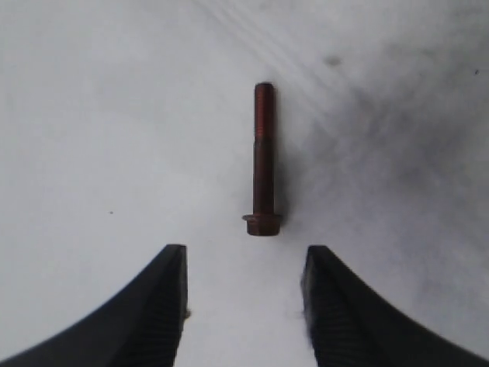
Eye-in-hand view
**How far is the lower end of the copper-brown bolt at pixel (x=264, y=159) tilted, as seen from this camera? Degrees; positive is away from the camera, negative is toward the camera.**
-6

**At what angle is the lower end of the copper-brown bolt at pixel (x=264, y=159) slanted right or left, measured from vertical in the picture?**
1° left.

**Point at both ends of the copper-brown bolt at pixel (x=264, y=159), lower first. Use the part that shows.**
(x=263, y=235) and (x=265, y=82)

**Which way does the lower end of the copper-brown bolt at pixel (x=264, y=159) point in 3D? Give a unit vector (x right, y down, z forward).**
[-0.01, 1.00, -0.03]

